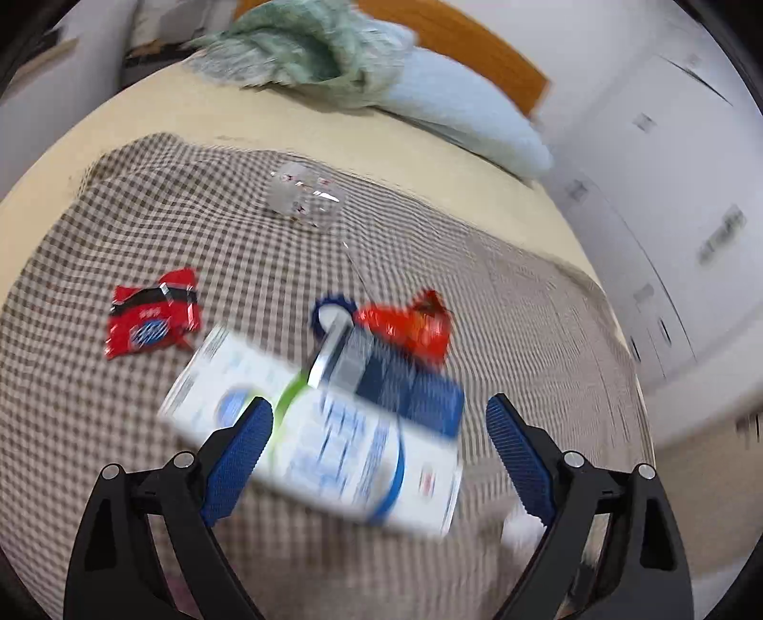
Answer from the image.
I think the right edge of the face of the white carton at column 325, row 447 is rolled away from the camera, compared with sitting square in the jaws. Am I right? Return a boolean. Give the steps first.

Normal (right, down, forward): (0.45, -0.50, -0.74)
Line between the fingertips: (1.00, 0.01, 0.02)
Result: True

